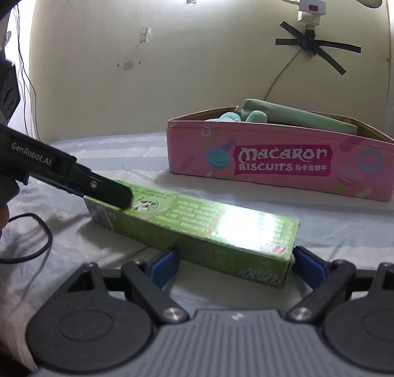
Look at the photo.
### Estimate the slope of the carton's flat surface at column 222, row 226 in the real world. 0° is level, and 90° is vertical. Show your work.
Normal (right, down, forward): (-0.12, -0.83, -0.54)
Up: (-0.07, -0.89, -0.46)
Result: 6°

